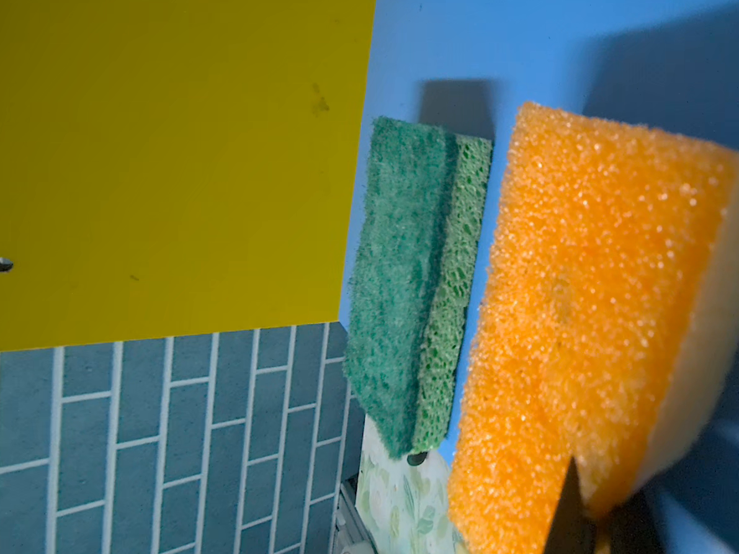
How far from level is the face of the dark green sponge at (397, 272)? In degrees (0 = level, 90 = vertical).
2°
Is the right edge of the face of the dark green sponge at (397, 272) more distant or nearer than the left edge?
nearer
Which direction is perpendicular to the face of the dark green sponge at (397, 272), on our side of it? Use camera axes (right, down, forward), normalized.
x=-0.94, y=0.02, z=-0.33
